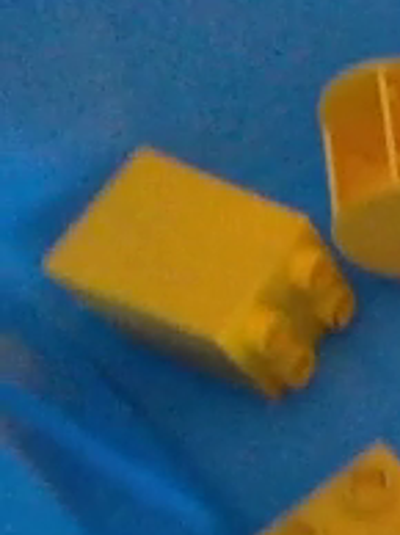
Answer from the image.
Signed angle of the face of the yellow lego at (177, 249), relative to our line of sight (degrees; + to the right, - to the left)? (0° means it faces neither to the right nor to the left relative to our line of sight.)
-23
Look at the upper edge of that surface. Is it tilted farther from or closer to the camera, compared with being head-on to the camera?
farther from the camera
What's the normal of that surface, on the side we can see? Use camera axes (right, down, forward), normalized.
x=-0.34, y=-0.43, z=-0.84
